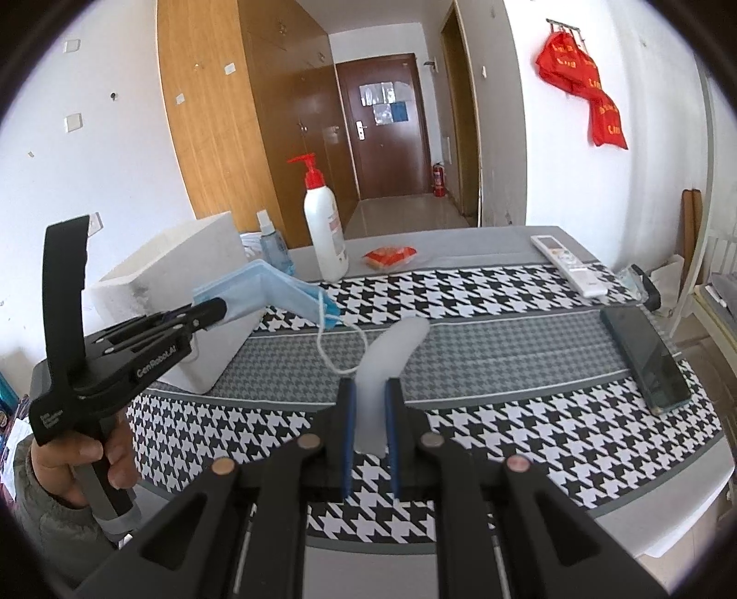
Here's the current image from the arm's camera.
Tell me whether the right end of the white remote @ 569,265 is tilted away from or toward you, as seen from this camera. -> toward
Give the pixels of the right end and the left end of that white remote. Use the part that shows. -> 602,299 and 534,232
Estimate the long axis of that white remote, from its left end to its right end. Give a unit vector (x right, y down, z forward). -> [-0.04, 0.56, -0.83]
